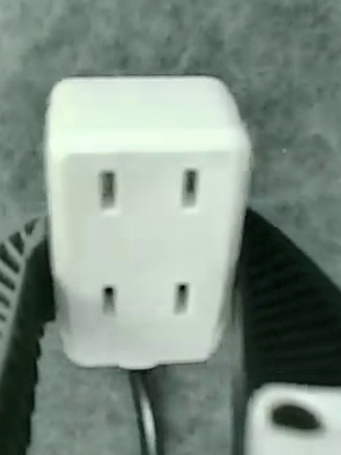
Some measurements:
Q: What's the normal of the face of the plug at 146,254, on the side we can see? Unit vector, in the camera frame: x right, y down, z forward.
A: [0.10, 0.60, -0.80]
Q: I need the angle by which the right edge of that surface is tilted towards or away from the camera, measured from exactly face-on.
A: 5 deg away
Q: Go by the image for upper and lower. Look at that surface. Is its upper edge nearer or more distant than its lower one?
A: Nearer
